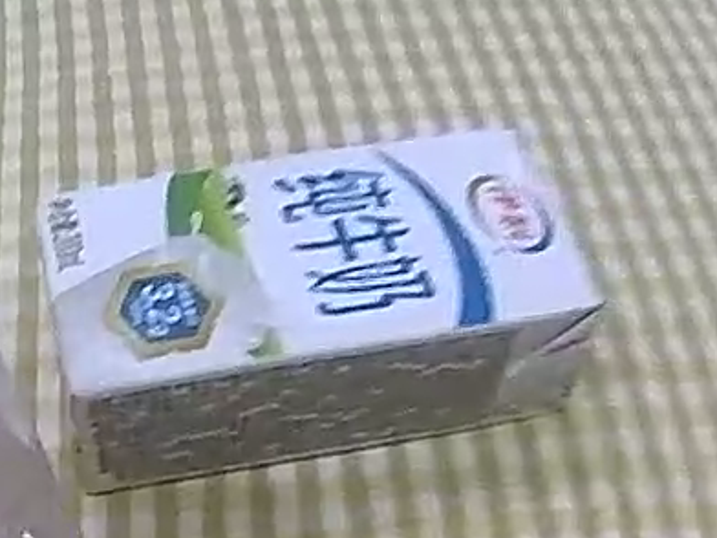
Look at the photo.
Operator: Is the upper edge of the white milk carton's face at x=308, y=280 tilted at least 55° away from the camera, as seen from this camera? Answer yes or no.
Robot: No.
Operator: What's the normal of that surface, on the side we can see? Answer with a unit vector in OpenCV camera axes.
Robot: x=0.10, y=-0.64, z=-0.76
